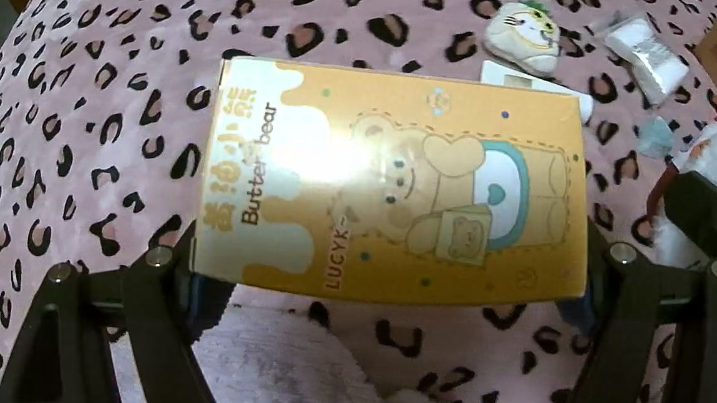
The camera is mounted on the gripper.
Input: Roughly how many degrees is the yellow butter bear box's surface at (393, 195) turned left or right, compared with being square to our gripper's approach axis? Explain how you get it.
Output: Normal (right, down, forward): x=0.01, y=-0.05, z=-1.00
Fingers: x=0.07, y=-0.56, z=0.82
Result: right by 6°
